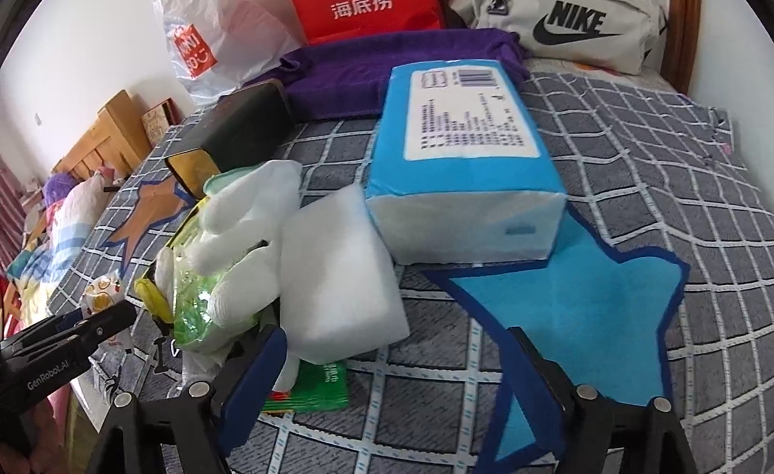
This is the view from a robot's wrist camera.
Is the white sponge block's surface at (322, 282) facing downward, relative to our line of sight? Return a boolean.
False
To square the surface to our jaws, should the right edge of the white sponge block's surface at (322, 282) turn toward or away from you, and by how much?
Turn it 4 degrees away from me
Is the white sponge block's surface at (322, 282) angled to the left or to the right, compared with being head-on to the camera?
To the left
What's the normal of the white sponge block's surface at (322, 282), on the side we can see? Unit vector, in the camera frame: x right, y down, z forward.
(-0.08, -0.60, -0.80)
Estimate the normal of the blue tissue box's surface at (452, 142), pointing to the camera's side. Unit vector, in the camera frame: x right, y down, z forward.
(-0.20, -0.59, -0.79)
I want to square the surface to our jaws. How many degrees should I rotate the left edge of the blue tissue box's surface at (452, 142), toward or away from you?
Turn it 11 degrees toward me
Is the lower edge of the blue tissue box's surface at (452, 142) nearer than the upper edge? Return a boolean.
True
